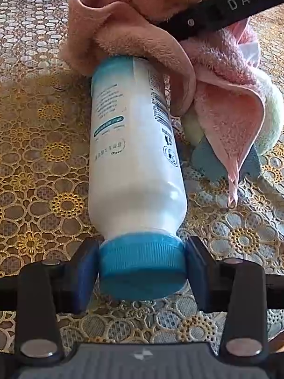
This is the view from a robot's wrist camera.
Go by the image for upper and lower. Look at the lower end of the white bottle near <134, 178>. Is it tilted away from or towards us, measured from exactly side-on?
Towards us
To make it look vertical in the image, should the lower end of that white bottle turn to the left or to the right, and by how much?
Turn it 5 degrees to the left
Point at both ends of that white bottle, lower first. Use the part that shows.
<146, 299> and <123, 56>
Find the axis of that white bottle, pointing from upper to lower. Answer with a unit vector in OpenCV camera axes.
(0.08, 0.77, -0.64)
